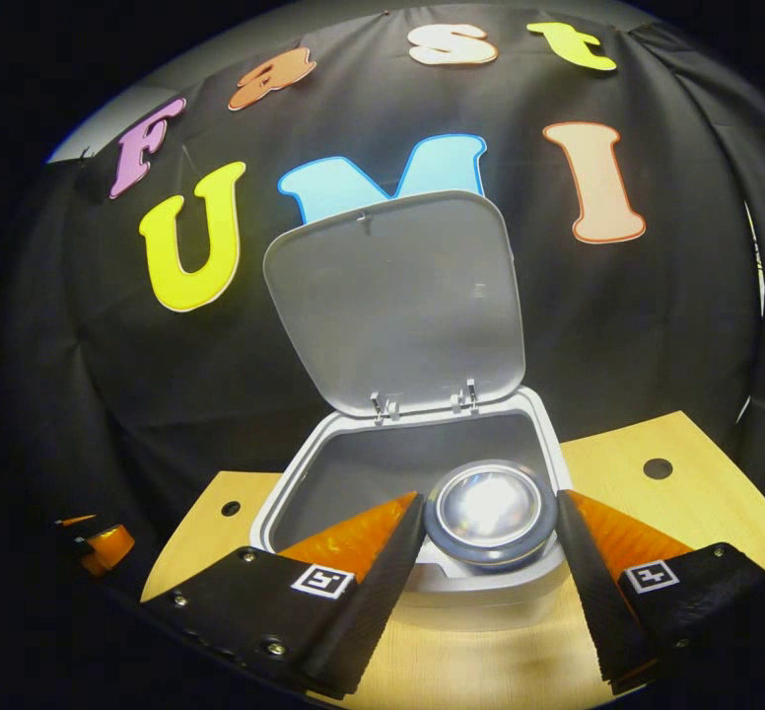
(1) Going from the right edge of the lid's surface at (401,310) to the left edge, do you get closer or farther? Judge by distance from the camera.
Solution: farther
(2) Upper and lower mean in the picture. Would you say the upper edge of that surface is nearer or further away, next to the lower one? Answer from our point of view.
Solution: nearer
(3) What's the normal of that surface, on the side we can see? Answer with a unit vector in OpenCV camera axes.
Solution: x=-0.19, y=0.49, z=-0.85
